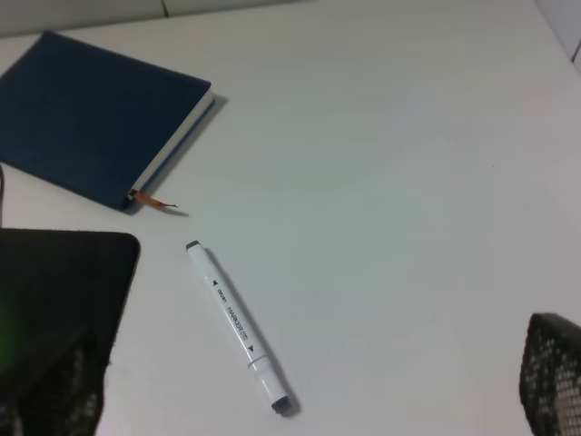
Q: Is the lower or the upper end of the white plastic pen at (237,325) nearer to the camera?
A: lower
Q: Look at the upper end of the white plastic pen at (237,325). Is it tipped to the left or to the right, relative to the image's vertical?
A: left
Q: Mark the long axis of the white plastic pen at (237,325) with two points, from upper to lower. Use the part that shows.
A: (192,242) and (285,411)
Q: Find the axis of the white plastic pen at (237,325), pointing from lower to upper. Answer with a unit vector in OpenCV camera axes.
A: (-0.49, -0.71, 0.50)
